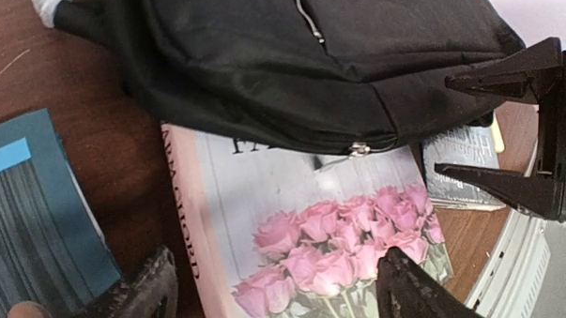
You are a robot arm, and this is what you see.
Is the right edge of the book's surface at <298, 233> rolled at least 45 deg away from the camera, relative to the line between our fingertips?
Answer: No.
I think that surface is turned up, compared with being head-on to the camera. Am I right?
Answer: Yes.
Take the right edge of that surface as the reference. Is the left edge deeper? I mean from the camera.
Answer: No.
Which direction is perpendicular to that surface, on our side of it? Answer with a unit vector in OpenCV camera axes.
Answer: (0.37, -0.34, -0.87)
